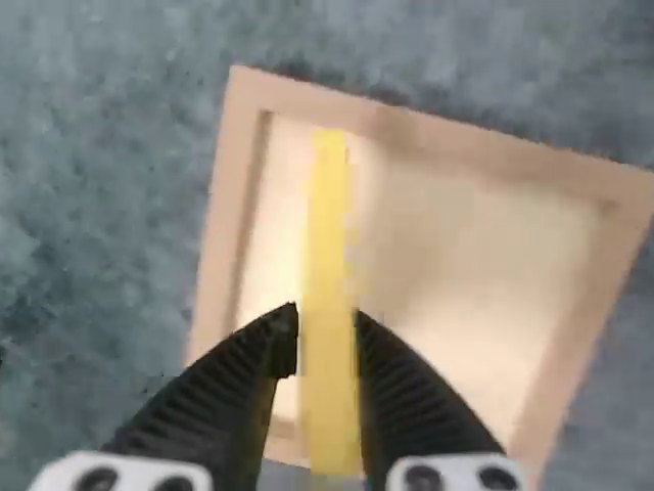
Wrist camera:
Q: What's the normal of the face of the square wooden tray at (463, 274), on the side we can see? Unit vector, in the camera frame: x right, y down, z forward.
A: (-0.10, 0.29, -0.95)
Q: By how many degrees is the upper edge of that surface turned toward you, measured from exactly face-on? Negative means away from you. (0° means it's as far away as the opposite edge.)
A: 20
